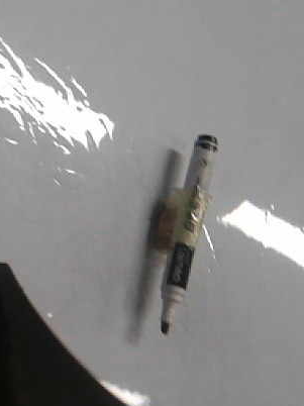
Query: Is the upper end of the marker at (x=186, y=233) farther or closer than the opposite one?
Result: farther
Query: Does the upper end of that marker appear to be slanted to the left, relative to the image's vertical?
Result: no
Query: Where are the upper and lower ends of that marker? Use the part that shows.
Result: (x=208, y=135) and (x=163, y=333)
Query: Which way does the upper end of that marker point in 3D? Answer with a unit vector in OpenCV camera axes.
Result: (0.23, -0.94, 0.24)
